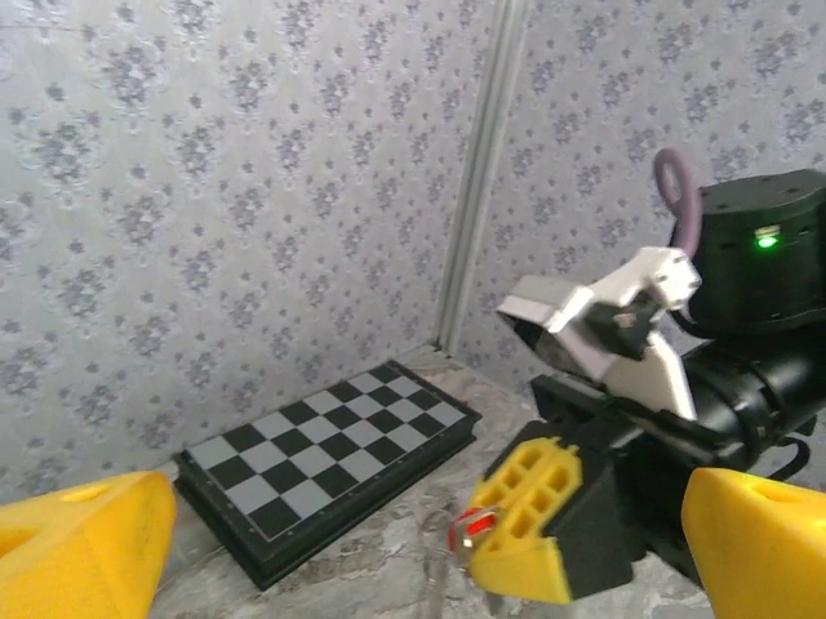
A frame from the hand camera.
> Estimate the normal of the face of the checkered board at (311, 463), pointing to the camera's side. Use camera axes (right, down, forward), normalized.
(0.16, -0.89, -0.44)
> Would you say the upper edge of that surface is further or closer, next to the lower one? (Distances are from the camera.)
further
